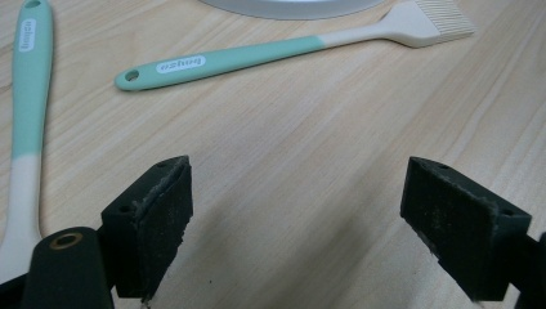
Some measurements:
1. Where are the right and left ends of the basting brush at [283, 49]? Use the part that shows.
[474, 12] and [114, 82]
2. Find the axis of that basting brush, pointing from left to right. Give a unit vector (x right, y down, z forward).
x=0.95, y=-0.25, z=0.17
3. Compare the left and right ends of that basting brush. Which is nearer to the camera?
the left end
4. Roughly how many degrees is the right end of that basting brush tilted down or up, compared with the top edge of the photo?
11° up
